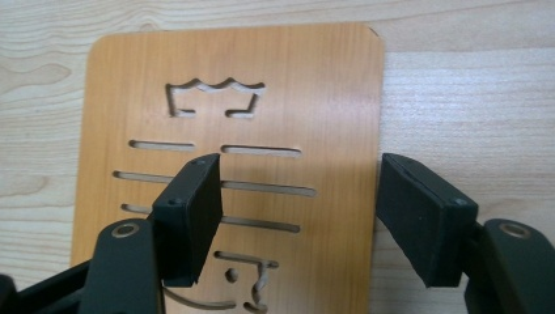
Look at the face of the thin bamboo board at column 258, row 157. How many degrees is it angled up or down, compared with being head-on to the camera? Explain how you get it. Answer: Normal (right, down, forward): (-0.24, -0.03, -0.97)
Result: up by 2°
